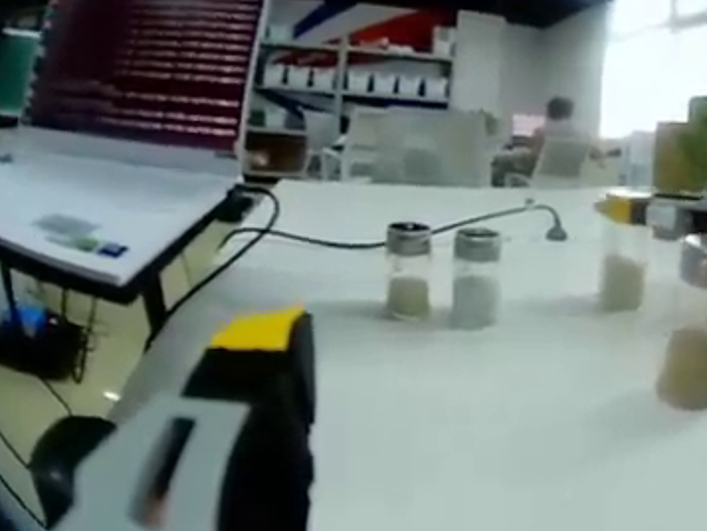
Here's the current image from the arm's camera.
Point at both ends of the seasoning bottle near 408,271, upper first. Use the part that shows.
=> 411,222 and 407,319
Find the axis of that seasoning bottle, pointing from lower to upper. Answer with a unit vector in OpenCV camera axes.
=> x=0.03, y=-0.95, z=-0.32
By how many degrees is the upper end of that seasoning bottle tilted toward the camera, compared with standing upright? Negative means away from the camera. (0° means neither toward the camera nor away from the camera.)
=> -2
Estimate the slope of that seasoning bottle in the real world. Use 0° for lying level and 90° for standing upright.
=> 88°
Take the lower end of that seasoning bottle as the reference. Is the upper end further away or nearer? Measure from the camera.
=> nearer
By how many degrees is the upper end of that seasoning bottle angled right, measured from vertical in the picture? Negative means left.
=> 2
